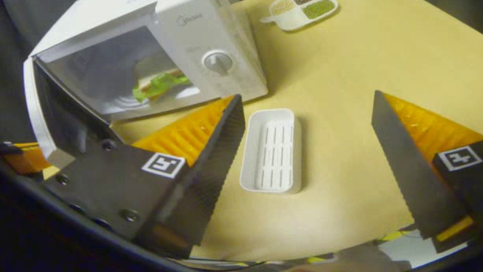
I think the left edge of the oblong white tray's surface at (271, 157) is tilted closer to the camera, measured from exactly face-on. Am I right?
no
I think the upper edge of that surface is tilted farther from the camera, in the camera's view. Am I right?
yes
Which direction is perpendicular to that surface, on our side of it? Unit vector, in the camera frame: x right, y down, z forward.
(-0.41, -0.32, -0.85)
